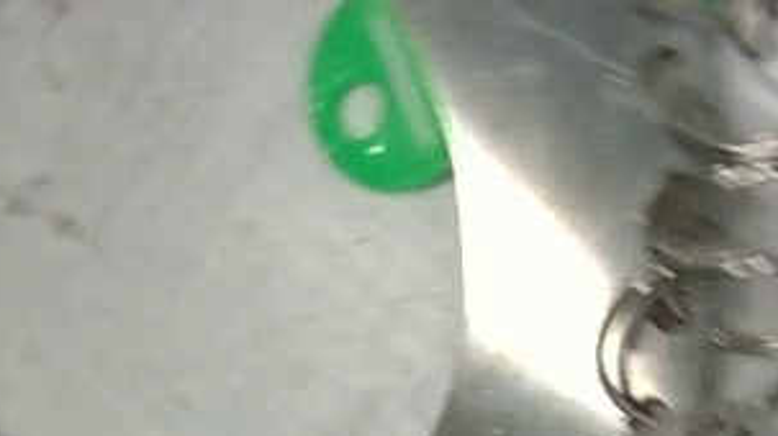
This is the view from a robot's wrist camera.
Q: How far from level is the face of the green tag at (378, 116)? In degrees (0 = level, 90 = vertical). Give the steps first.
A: Normal (right, down, forward): x=-0.42, y=0.00, z=-0.91
Up: x=-0.41, y=-0.01, z=-0.91
Result: 1°
